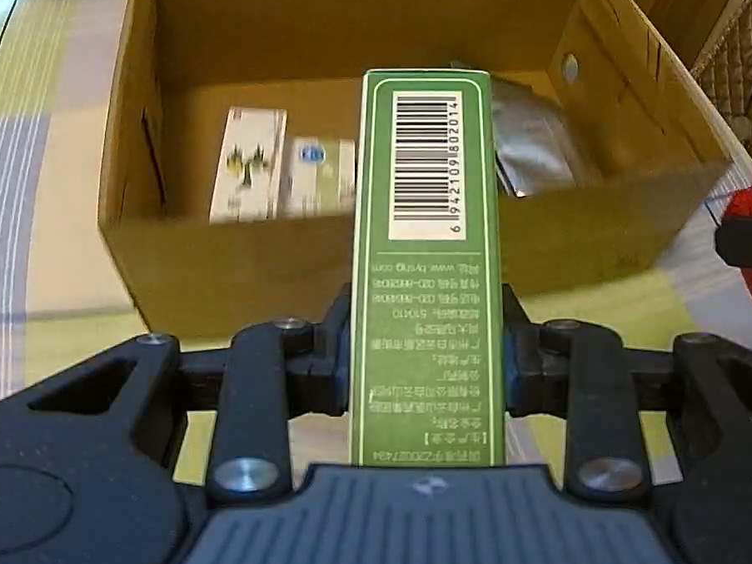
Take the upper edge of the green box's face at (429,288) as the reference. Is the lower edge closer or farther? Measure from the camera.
closer
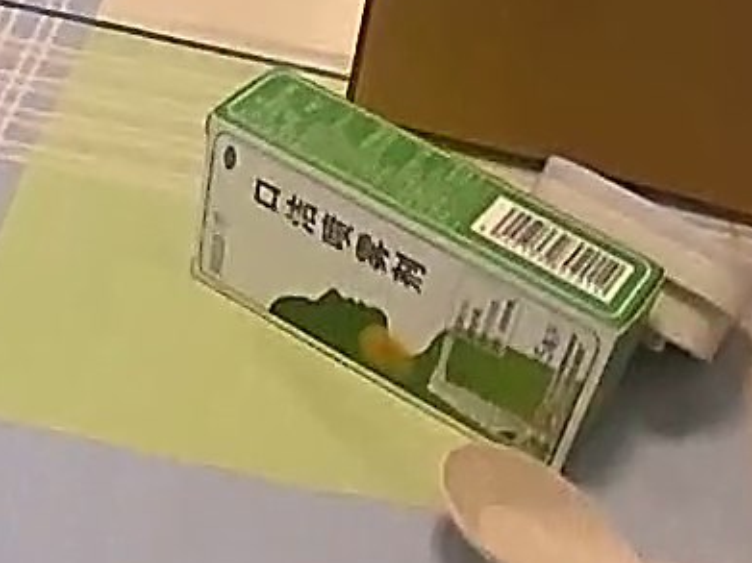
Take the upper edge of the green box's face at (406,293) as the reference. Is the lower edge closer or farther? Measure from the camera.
farther
